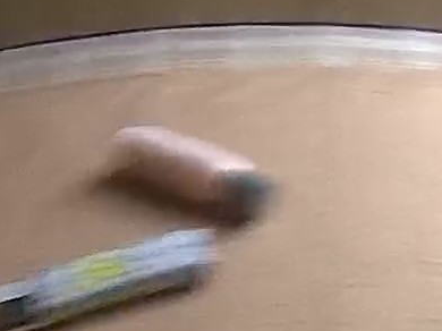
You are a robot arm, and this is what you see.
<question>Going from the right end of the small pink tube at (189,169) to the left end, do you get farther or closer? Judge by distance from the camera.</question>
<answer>farther</answer>
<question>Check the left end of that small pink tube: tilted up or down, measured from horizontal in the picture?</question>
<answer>up</answer>
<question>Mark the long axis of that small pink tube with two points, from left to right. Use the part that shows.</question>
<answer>(111,142) and (267,199)</answer>
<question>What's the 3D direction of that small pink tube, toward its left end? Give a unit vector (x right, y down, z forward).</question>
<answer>(-0.85, -0.35, 0.40)</answer>
